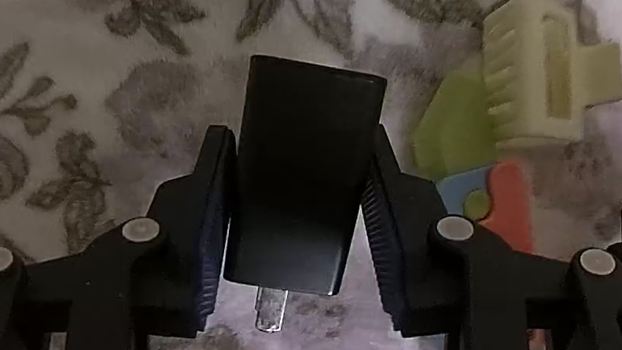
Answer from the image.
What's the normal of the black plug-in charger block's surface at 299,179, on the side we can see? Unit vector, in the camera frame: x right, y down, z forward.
x=0.02, y=0.34, z=-0.94
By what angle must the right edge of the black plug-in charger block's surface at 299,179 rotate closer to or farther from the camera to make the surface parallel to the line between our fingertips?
turn it farther from the camera by 2 degrees
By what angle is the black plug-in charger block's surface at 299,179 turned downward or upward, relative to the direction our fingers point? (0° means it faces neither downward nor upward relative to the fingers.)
up by 14 degrees
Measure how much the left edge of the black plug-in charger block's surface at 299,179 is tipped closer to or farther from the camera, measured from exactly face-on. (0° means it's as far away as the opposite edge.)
0 degrees
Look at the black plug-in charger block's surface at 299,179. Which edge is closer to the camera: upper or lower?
upper
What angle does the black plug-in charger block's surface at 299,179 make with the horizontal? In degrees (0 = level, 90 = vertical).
21 degrees
